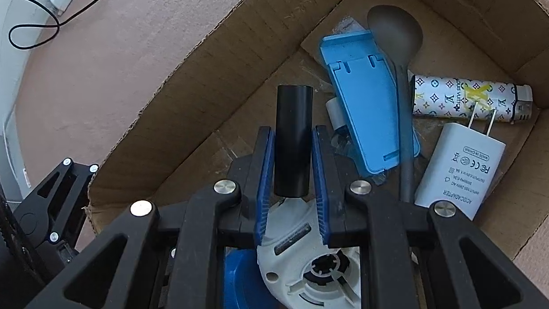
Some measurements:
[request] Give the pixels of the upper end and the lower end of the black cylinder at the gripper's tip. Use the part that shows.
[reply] [297, 85] and [289, 197]
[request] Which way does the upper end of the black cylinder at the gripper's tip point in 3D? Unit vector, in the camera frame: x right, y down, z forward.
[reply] [0.07, -0.99, -0.10]
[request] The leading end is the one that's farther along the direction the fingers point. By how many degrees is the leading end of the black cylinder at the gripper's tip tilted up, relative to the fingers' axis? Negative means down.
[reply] 62
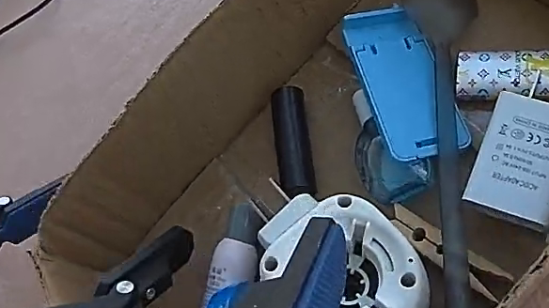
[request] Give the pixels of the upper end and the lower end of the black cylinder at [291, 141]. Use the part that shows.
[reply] [285, 85] and [297, 196]
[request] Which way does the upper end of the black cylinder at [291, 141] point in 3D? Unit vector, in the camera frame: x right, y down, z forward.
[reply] [-0.09, -0.92, 0.38]
